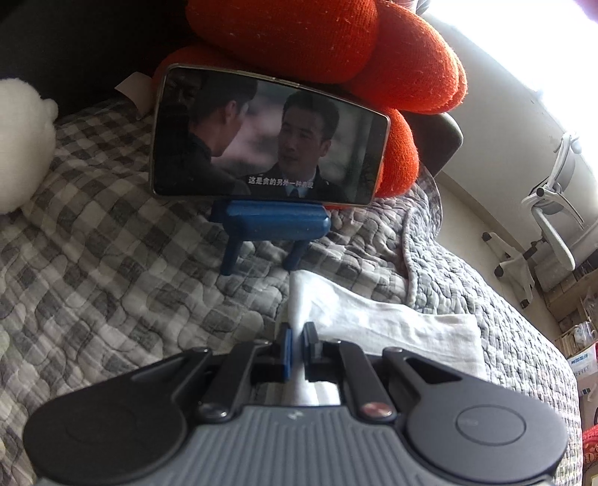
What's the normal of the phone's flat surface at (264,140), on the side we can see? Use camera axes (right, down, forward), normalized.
x=0.48, y=0.39, z=-0.79

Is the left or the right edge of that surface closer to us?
Left

